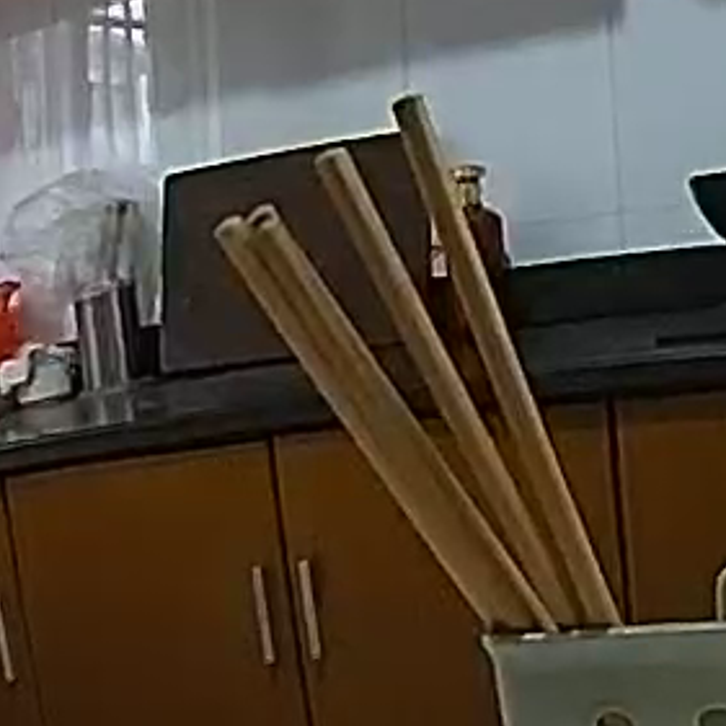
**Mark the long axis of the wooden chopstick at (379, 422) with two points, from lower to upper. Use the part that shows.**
(526, 634) and (237, 209)

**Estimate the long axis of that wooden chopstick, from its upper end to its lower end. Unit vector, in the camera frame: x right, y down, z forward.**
[0.56, 0.81, 0.20]

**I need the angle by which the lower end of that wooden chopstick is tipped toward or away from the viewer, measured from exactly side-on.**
14 deg away.

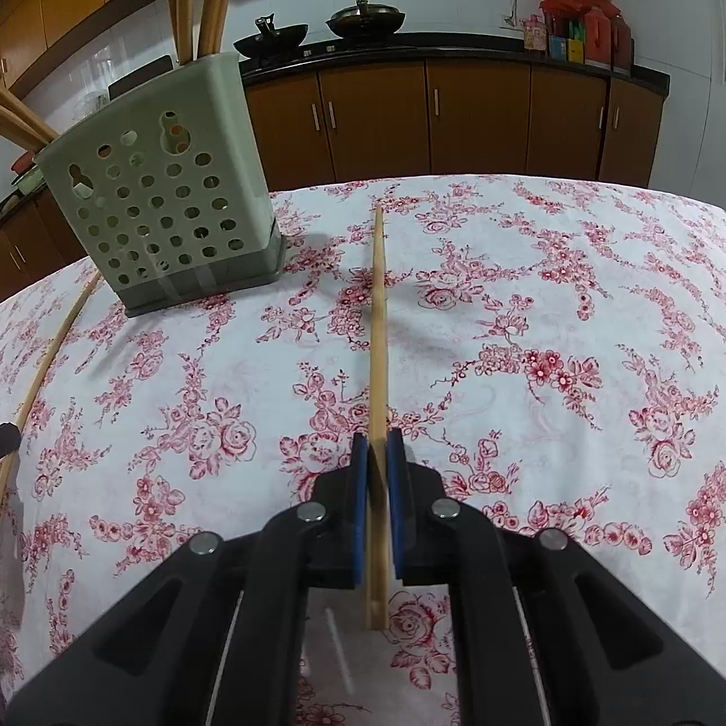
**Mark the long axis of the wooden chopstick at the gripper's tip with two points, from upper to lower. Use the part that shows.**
(378, 206) and (377, 630)

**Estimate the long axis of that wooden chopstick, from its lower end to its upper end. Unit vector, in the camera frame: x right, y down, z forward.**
[0.03, -0.79, 0.62]

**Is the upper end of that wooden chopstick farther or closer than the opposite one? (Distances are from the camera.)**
Farther.

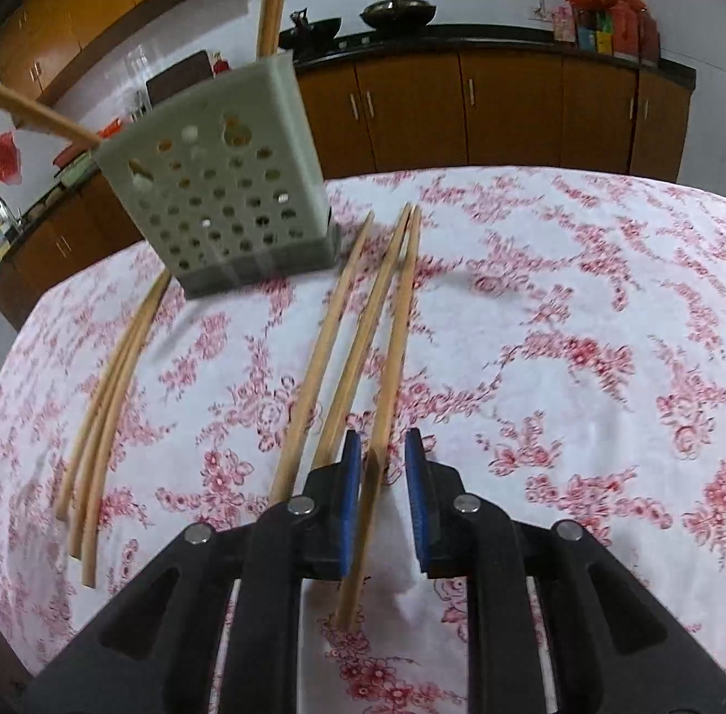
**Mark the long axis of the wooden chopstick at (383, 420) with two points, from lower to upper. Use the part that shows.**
(344, 630) and (419, 206)

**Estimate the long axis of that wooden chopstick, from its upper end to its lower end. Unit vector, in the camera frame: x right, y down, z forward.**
[-0.19, 0.81, -0.56]

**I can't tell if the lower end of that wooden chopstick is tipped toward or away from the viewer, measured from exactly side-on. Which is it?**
Toward.

